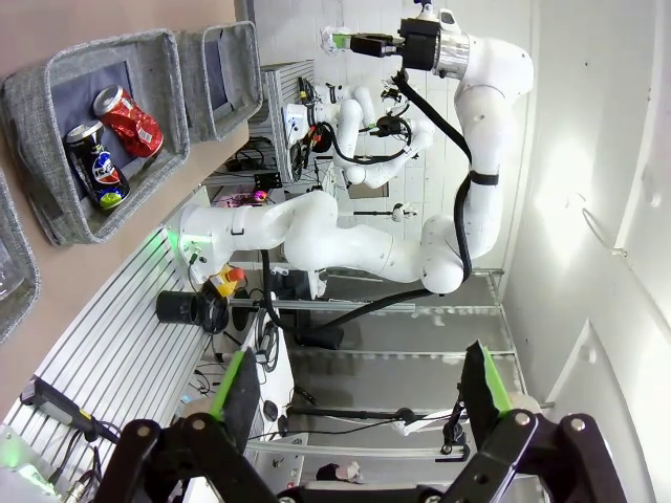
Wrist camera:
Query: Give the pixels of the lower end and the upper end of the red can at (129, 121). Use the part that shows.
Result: (157, 151) and (100, 91)
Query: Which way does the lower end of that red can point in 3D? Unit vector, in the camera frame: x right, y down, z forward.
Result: (0.12, 0.29, 0.95)
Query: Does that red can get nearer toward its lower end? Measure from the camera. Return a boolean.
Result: False
